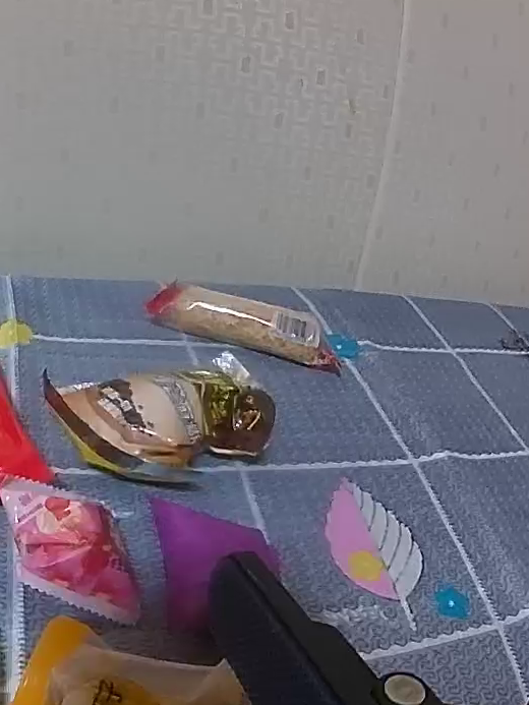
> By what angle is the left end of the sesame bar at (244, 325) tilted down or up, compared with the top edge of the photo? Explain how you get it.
Ends: left (146, 300); right (341, 352)
Result: 15° up
